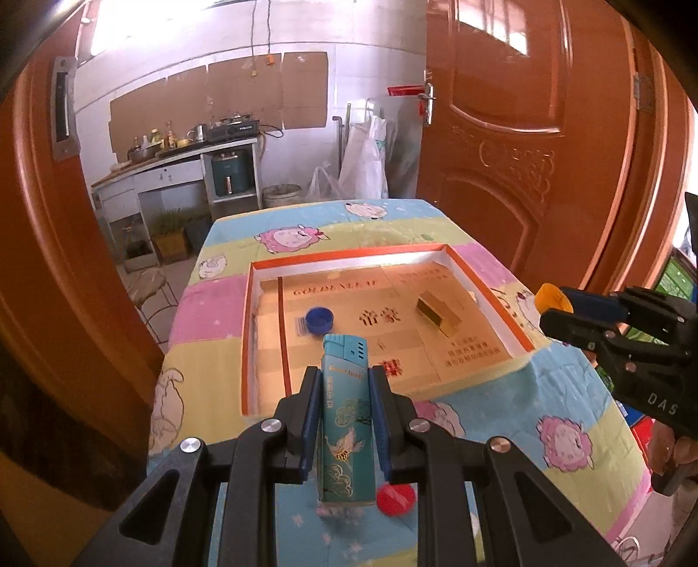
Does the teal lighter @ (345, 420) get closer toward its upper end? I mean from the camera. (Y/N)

N

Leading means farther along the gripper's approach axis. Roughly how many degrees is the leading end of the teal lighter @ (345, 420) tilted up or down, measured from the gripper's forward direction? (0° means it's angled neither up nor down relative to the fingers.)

up by 40°

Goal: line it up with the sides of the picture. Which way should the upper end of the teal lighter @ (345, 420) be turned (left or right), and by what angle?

turn it right by 1°

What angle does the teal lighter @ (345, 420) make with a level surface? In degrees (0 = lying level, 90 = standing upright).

13°

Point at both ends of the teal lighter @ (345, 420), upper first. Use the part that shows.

(343, 334) and (348, 505)

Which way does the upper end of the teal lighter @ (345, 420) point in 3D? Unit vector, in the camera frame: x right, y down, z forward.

(-0.03, -0.78, 0.63)

